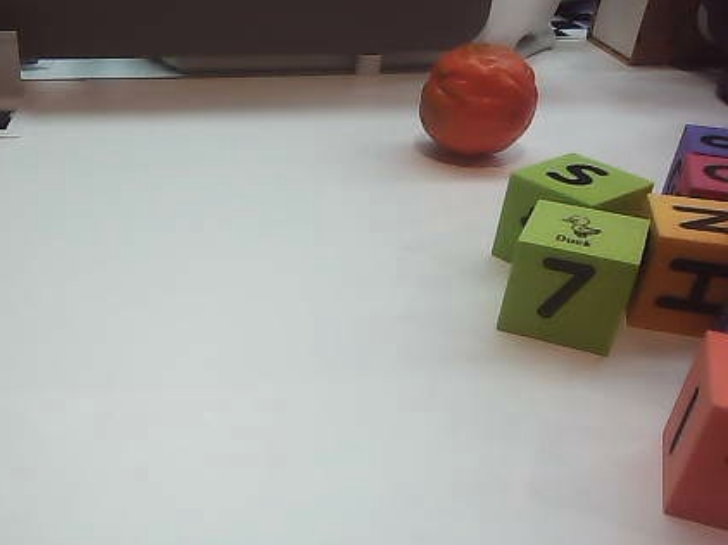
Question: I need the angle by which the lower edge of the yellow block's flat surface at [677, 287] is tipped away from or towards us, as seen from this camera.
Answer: 30 degrees away

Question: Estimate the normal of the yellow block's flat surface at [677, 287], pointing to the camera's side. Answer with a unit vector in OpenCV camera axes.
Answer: (-0.19, 0.48, -0.86)

